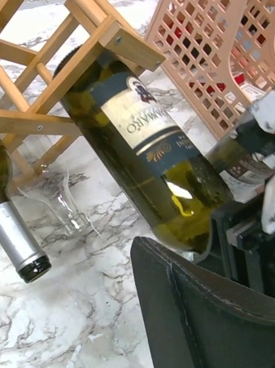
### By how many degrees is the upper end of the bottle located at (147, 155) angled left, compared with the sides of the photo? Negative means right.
36

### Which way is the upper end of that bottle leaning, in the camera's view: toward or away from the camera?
away from the camera

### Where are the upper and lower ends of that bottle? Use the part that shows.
(83, 67) and (212, 246)

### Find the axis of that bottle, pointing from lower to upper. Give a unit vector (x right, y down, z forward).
(-0.55, -0.81, 0.18)

